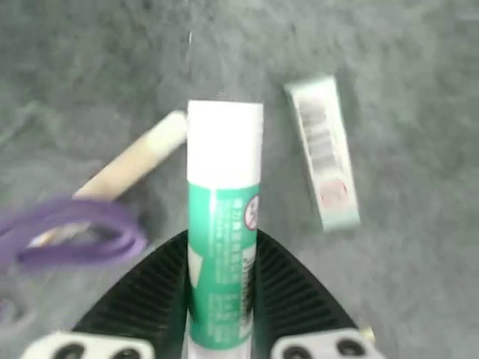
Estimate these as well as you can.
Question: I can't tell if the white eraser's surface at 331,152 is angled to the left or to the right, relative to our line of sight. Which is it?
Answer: Right.

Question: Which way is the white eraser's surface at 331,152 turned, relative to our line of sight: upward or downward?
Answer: Down.

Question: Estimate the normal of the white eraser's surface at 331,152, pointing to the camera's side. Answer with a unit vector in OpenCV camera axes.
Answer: (0.17, 0.29, -0.94)

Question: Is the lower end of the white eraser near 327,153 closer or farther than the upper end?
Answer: Farther.

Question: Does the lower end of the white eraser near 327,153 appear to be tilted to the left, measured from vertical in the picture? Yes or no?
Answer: No.

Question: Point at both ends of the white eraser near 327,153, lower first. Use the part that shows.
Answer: 341,228 and 314,77

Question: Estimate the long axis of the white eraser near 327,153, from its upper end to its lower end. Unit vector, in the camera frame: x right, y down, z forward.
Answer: (0.25, 0.92, 0.31)

